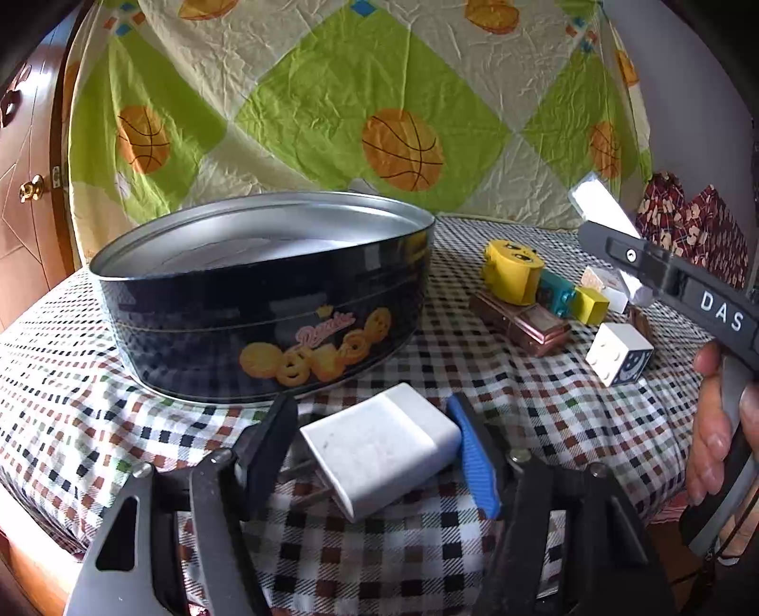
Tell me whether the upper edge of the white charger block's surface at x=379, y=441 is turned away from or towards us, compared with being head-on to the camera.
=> away
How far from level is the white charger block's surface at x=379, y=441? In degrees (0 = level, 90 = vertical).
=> 3°
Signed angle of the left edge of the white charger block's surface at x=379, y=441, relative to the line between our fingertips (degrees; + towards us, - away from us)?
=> 0
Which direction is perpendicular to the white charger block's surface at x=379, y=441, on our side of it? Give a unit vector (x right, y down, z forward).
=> (0.03, -0.86, -0.51)
